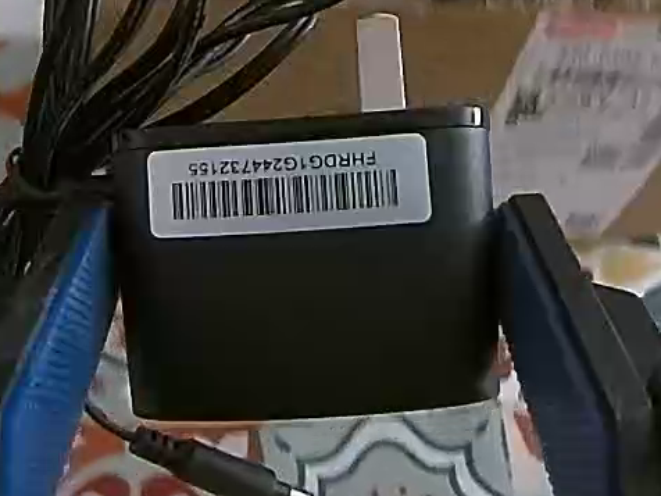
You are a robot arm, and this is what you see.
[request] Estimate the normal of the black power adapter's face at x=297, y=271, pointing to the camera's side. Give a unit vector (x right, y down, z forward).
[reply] [0.00, 0.15, -0.99]
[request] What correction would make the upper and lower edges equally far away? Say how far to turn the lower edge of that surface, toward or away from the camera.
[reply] Turn it 10 degrees toward the camera
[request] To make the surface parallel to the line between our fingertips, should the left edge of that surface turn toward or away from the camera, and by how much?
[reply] Turn it 3 degrees toward the camera
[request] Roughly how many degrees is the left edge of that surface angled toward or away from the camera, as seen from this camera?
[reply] 2 degrees away from the camera
